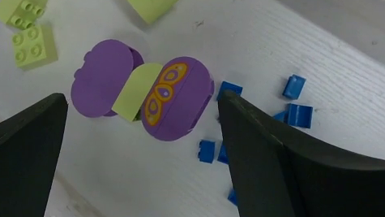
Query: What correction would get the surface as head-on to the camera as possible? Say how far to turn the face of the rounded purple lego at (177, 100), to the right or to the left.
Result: turn it 9 deg right
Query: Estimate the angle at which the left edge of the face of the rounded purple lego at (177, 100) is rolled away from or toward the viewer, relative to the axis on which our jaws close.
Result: 13 deg away
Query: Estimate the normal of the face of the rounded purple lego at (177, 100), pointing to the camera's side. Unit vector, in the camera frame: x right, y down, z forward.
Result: x=-0.12, y=0.01, z=-0.99
